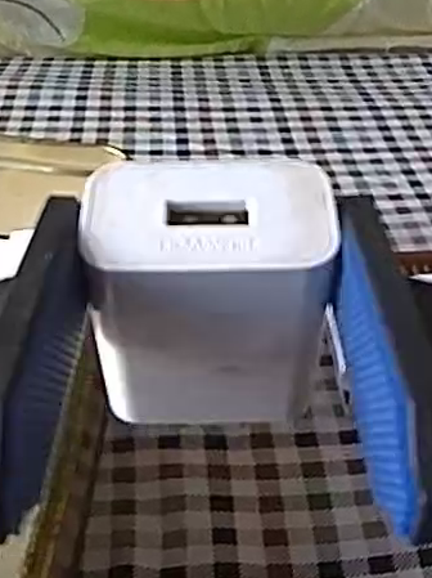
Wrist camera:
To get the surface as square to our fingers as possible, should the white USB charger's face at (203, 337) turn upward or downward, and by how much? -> Turn it 18° upward.
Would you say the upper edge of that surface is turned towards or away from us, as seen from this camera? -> Towards us.
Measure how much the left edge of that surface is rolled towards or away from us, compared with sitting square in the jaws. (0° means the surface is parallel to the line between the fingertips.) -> 0°.
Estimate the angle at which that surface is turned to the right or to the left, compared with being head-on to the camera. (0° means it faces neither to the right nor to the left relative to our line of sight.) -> 1° to the right.
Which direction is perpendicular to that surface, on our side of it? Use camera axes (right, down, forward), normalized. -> x=0.02, y=0.80, z=-0.60
